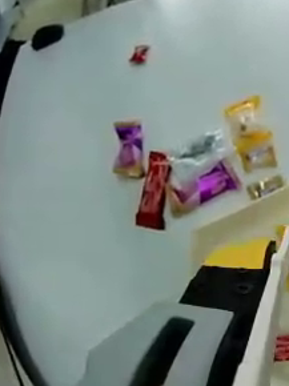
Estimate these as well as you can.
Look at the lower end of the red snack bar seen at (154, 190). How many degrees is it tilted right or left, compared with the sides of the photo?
left by 10°
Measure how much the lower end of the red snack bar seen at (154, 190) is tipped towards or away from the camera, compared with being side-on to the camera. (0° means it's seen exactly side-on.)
towards the camera by 24°
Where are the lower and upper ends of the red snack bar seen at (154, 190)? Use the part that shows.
(148, 228) and (162, 152)
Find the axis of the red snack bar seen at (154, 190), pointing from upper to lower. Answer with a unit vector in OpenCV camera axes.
(-0.22, 0.90, -0.38)
